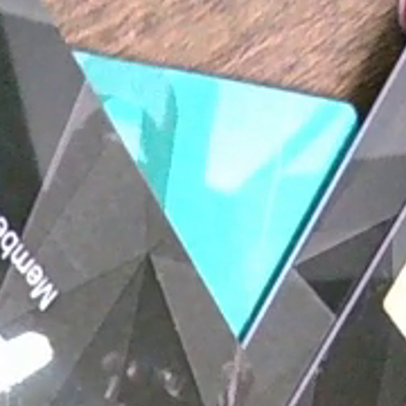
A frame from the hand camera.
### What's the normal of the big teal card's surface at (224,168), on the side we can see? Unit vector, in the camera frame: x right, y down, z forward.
[0.72, 0.12, -0.68]

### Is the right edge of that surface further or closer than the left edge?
Further

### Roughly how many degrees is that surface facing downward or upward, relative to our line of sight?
Downward by 8°

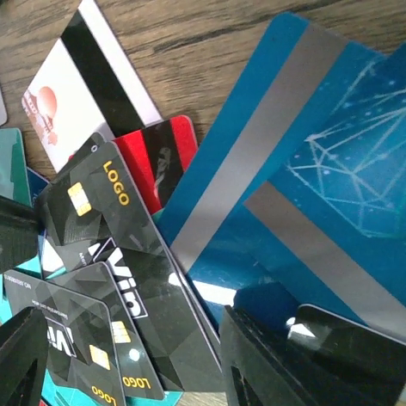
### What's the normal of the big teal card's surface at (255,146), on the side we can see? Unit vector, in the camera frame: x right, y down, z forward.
[-0.47, 0.21, -0.86]

